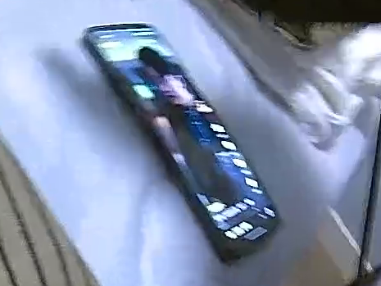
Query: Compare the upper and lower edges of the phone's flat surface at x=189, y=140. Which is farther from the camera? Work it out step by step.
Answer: Normal (right, down, forward): (0.62, -0.54, -0.56)
Result: Upper
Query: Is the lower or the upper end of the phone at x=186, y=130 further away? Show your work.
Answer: Ends: upper x=105, y=17; lower x=257, y=250
Axis, lower to upper (right, down, forward): (-0.53, -0.82, 0.20)
Result: Upper
